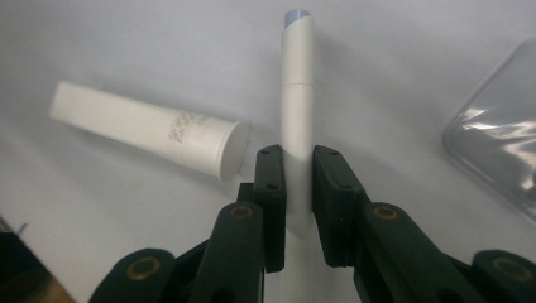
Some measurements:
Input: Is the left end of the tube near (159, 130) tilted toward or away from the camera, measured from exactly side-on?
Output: away
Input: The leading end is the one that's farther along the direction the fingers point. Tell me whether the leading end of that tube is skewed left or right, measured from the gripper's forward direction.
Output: left
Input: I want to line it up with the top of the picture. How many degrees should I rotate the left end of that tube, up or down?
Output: turn it down by 17°
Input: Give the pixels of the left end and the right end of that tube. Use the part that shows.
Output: (53, 99) and (243, 155)
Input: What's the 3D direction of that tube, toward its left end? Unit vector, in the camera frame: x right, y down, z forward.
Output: [-0.94, -0.27, 0.22]
